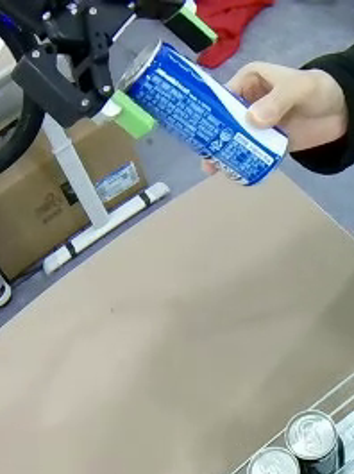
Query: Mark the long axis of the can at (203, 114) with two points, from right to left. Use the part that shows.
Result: (270, 172) and (136, 59)
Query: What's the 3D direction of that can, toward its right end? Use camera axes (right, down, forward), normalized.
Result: x=0.77, y=0.55, z=0.32
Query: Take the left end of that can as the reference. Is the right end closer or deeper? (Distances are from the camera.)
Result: deeper
